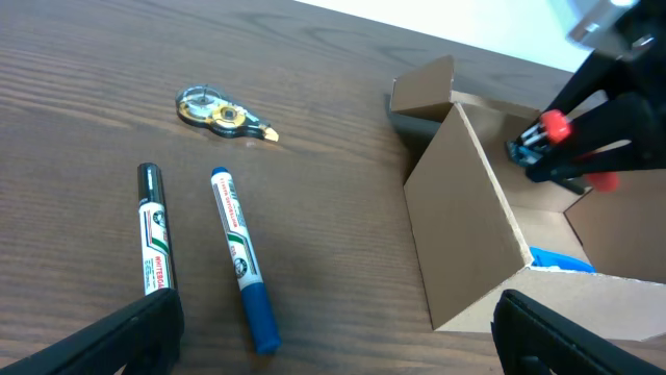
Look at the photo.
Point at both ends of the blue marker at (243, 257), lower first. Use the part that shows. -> (270, 353) and (218, 167)
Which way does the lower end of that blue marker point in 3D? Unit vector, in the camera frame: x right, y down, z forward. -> (0.38, 0.77, -0.51)
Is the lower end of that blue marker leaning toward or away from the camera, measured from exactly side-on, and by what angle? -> toward the camera by 27°
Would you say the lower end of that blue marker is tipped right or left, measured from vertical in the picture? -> right
